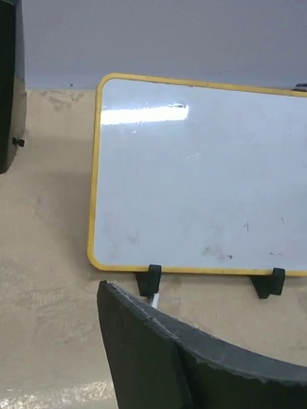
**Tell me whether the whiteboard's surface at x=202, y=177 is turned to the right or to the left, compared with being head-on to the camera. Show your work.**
Normal (right, down, forward): x=0.47, y=-0.01, z=-0.88
Result: to the right

